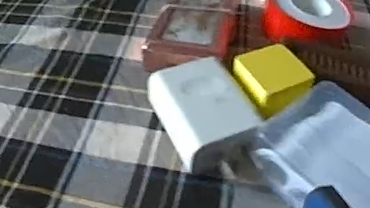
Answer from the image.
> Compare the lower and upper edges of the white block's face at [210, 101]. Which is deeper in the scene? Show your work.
Normal (right, down, forward): [0.02, -0.66, -0.75]
Result: Upper
